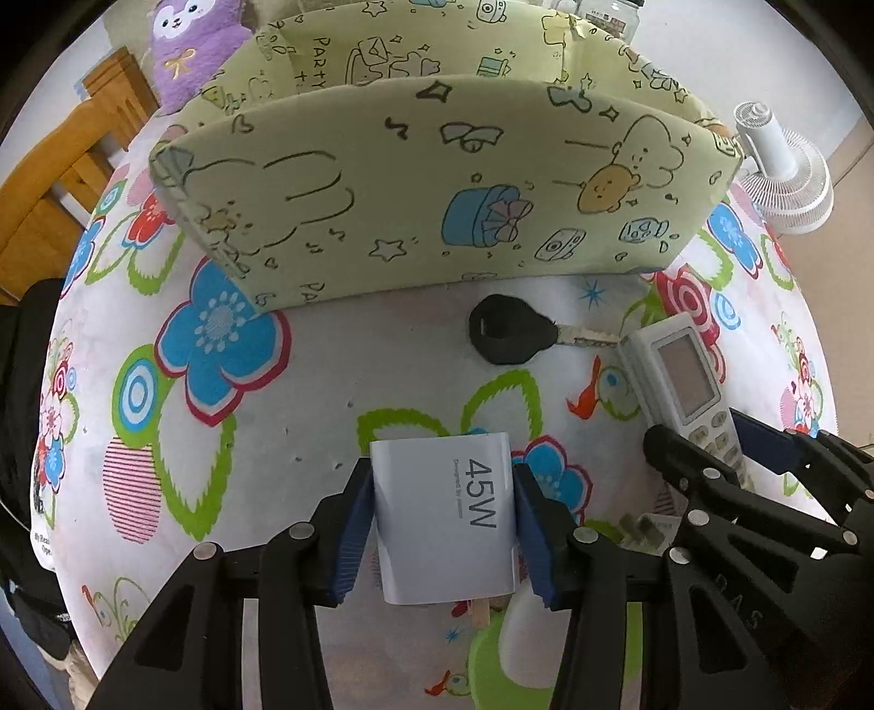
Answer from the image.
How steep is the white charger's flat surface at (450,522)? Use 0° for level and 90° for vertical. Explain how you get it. Normal (right, down, forward): [-0.02, -0.26, -0.97]
Up: [0.04, -0.32, -0.95]
Result: 5 degrees
